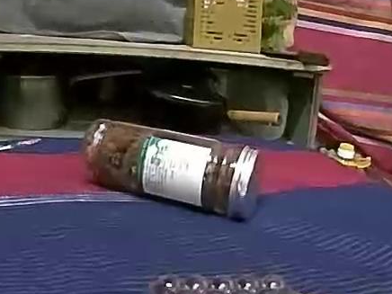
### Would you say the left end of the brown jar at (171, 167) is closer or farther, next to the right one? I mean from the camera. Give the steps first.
Ends: left (81, 145); right (260, 191)
Axis, right to left (right, down, forward): x=-0.92, y=-0.21, z=0.32
Result: Farther

